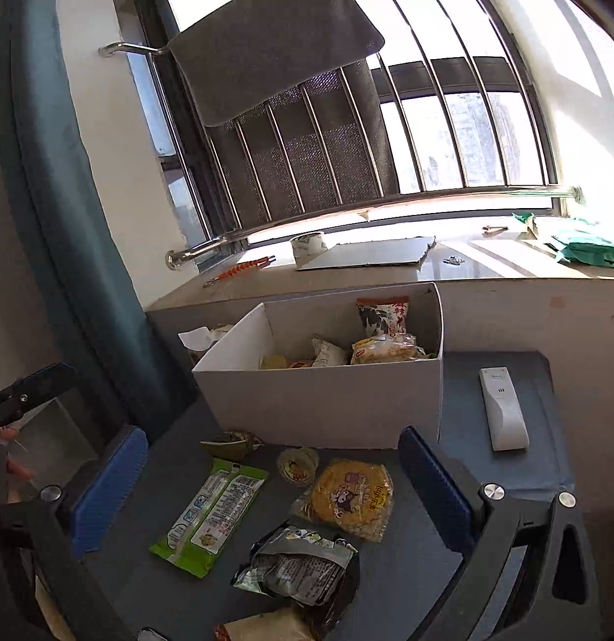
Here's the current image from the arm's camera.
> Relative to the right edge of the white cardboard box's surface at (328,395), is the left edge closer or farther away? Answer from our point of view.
farther away
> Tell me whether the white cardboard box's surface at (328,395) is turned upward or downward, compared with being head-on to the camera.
down
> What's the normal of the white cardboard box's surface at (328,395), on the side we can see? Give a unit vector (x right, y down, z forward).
[-0.26, 0.45, -0.86]
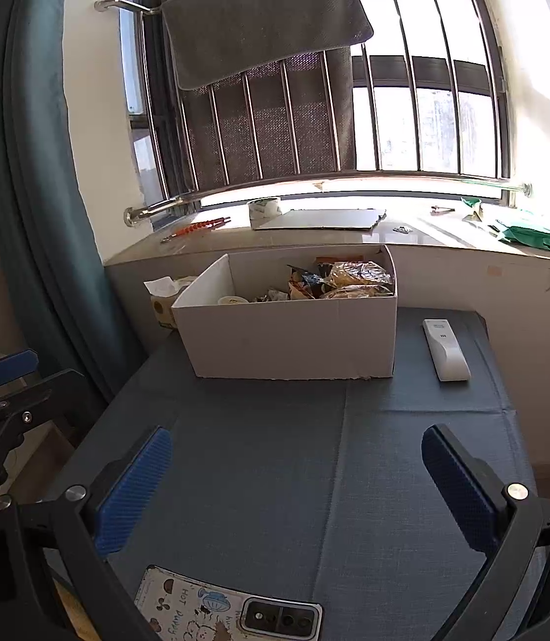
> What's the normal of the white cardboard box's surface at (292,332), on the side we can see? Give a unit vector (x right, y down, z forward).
[-0.18, 0.52, -0.83]
